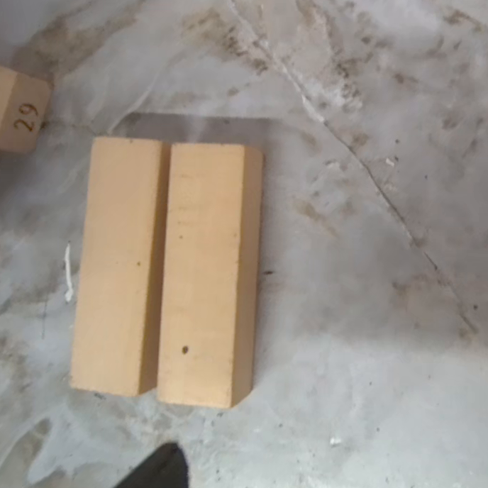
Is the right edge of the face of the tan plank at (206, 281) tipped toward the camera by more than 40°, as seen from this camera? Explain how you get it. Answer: Normal (right, down, forward): (-0.45, 0.03, -0.89)
Result: no
